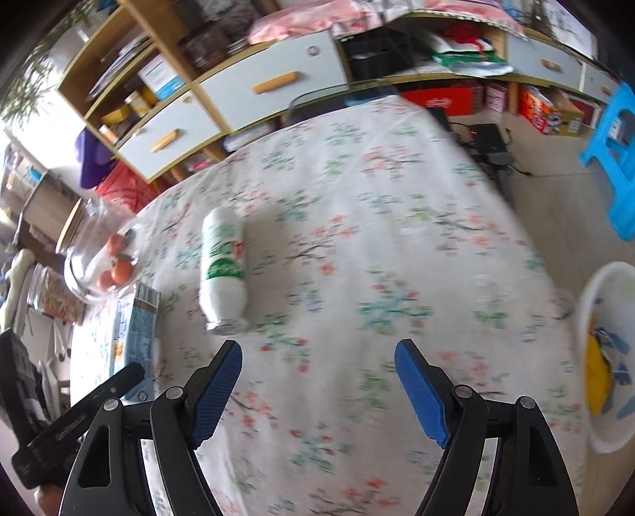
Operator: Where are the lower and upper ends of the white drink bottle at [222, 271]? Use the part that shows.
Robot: [228, 334] and [221, 207]
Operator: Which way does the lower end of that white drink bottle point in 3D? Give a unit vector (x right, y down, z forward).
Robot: [0.22, 0.86, -0.46]
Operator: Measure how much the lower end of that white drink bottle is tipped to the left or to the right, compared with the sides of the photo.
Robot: to the right by 3 deg
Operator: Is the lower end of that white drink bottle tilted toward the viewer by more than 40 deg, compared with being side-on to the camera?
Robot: no
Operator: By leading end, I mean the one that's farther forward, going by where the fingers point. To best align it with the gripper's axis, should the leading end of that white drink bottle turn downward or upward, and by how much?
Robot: turn it downward by 52 deg
